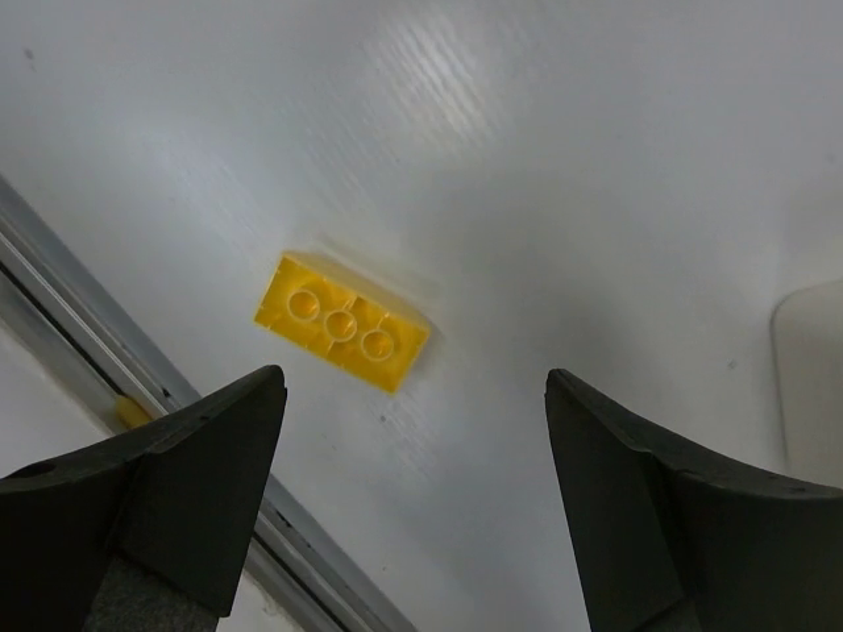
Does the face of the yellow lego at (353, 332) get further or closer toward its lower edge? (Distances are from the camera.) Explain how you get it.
Normal (right, down, forward): (-0.02, 0.20, -0.98)
Result: Further
